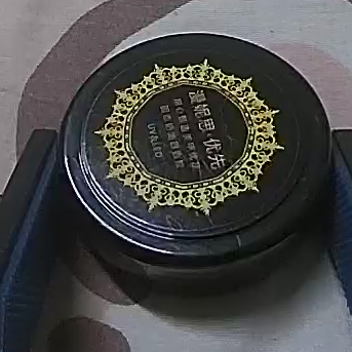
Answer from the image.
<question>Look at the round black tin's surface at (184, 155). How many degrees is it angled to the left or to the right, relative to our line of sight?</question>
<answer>5 degrees left</answer>
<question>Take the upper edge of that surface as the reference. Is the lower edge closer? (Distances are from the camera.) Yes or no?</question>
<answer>yes</answer>
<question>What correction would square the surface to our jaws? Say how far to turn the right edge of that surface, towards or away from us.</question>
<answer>turn it 3 degrees away from us</answer>
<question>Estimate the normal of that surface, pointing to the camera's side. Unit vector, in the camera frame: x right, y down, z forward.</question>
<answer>x=-0.08, y=-0.45, z=-0.89</answer>
